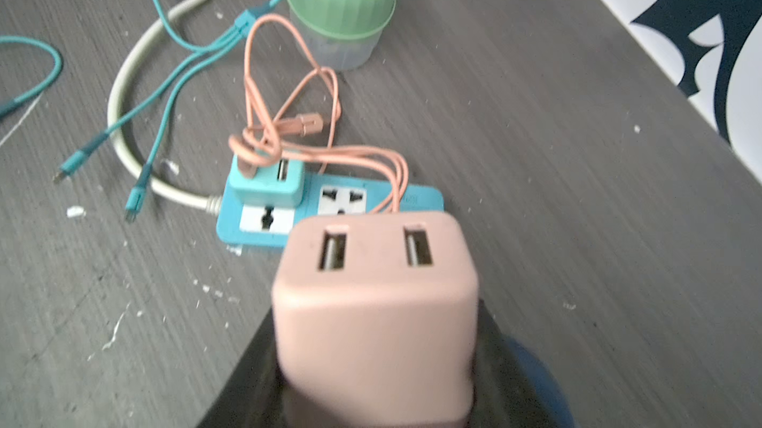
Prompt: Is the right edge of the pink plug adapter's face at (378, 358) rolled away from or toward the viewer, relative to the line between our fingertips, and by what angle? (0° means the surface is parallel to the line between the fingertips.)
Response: 3° away

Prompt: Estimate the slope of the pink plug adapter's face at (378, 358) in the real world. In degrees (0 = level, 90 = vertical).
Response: 41°

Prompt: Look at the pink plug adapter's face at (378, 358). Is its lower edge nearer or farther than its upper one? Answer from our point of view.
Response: farther

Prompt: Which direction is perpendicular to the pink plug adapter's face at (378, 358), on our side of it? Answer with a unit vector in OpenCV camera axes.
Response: [0.01, 0.48, -0.88]

